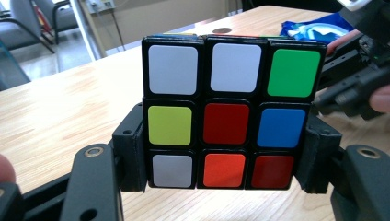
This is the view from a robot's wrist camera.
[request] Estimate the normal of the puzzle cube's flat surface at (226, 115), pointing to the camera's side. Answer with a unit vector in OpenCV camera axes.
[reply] x=-0.04, y=0.31, z=-0.95
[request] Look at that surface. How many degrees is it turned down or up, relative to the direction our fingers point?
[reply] 0°
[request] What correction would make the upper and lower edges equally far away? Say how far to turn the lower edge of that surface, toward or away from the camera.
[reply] turn it toward the camera by 20°
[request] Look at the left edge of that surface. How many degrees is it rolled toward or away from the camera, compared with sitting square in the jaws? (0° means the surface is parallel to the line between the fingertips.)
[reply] away from the camera by 2°
